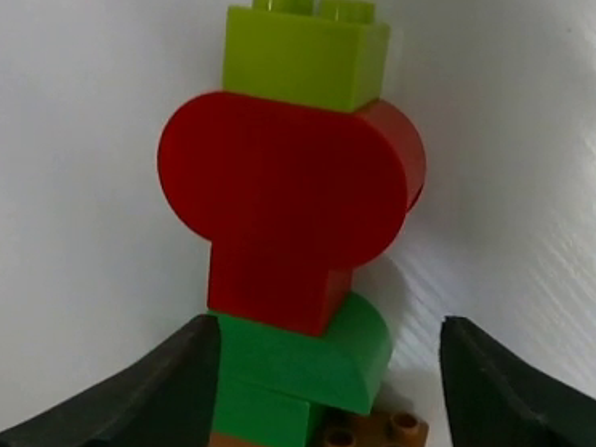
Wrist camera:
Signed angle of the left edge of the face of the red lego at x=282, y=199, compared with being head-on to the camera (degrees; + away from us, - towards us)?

21

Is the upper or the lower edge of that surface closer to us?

The upper edge.

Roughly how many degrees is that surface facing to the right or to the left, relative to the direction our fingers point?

18° to the left.

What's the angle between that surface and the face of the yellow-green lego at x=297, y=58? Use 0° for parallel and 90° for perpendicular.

1°.

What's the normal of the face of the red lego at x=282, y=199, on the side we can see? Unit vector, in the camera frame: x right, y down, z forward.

(-0.32, 0.30, -0.90)

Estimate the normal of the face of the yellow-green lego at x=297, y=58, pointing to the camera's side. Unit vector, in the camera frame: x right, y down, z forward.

(-0.30, 0.29, -0.91)

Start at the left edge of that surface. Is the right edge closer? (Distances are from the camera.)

Yes.

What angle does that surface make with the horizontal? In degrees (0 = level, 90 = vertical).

1°.

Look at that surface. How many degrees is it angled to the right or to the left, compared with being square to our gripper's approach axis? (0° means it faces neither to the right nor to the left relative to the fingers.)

17° to the left.

